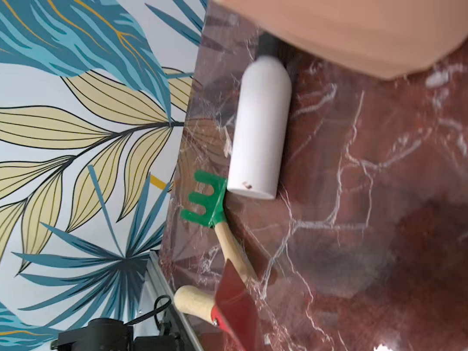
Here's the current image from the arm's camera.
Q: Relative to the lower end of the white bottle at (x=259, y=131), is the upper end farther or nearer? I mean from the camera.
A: farther
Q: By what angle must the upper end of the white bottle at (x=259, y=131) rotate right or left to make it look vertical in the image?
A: turn it left by 9°
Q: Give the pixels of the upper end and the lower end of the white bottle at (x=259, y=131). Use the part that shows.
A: (x=272, y=55) and (x=249, y=197)
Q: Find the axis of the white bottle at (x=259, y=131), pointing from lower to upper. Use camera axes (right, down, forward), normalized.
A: (0.18, -0.97, 0.17)
